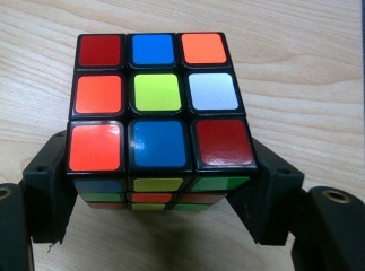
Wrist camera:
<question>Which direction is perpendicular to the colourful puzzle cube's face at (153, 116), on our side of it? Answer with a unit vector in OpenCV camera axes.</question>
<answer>(0.20, -0.40, -0.89)</answer>
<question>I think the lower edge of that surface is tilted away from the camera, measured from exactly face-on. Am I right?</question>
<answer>Nope</answer>
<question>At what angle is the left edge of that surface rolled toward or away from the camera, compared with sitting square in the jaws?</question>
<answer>Away from the camera by 1 degree</answer>
